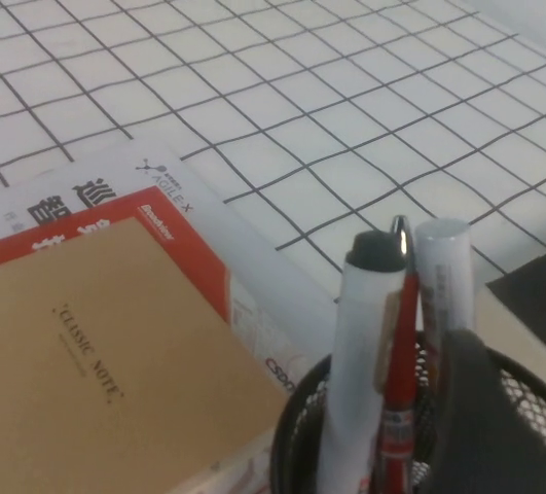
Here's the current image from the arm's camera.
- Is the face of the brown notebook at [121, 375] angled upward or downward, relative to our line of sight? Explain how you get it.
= Normal (right, down, forward): x=0.05, y=-0.73, z=-0.68
Result: upward
